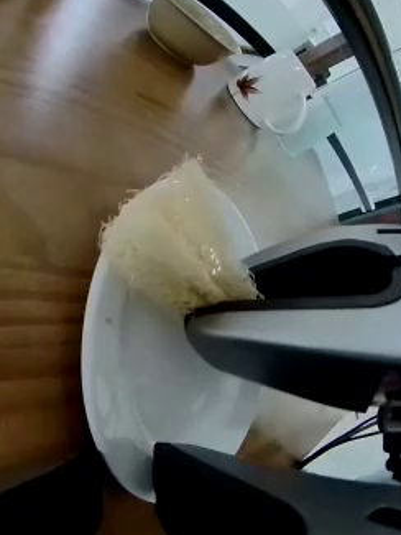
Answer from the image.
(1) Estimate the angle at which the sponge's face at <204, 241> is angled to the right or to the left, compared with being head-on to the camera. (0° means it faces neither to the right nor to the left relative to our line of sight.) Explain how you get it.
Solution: Normal (right, down, forward): (0.36, -0.06, -0.93)
Result: To the right by 22 degrees.
